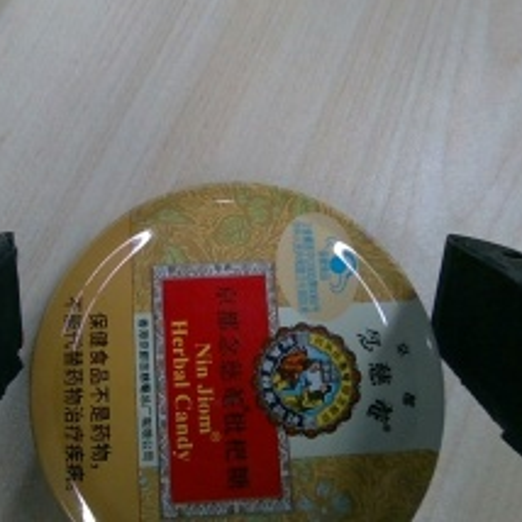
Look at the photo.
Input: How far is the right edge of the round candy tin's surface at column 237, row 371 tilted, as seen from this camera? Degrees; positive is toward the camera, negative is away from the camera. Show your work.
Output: Normal (right, down, forward): x=0.18, y=-0.15, z=-0.97
Result: -8
